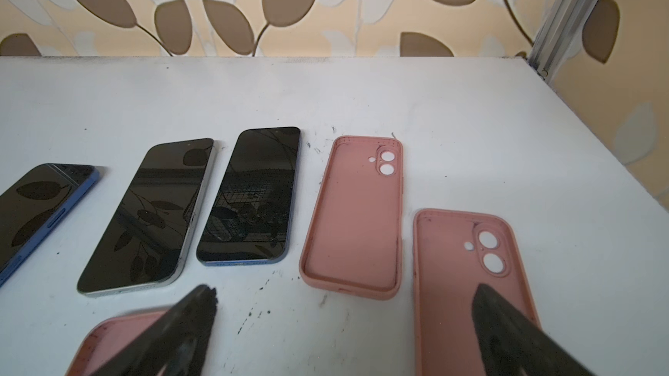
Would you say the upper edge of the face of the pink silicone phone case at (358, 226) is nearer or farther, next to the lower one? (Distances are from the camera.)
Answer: farther
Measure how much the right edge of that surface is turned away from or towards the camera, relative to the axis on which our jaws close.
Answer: 2 deg towards
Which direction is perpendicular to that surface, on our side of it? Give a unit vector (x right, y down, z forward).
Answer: (-0.06, -0.63, -0.78)
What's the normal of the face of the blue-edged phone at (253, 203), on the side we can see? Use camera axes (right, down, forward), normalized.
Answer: (-0.06, -0.61, -0.79)
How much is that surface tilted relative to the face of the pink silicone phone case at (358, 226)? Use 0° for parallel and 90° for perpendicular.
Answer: 1 deg
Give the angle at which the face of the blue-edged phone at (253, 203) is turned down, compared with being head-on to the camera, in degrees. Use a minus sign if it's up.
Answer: -37
